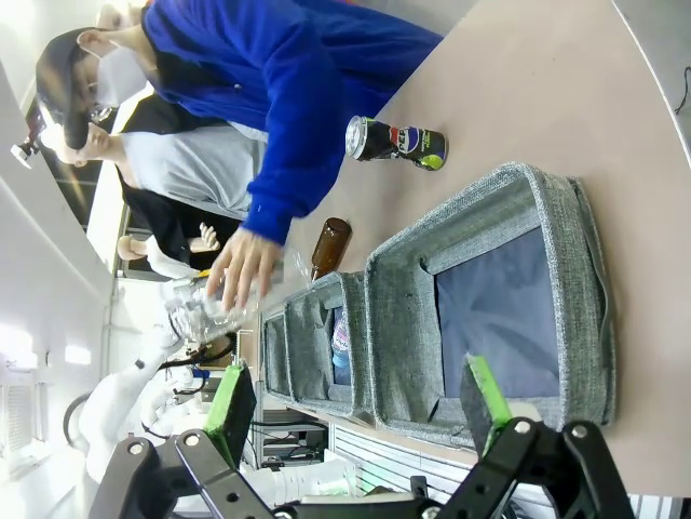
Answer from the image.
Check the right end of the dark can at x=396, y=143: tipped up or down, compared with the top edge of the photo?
down
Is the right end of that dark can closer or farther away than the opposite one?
farther away
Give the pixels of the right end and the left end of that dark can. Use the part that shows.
x=447, y=152 and x=345, y=136
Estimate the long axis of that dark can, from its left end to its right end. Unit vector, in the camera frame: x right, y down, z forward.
[0.94, 0.01, 0.34]
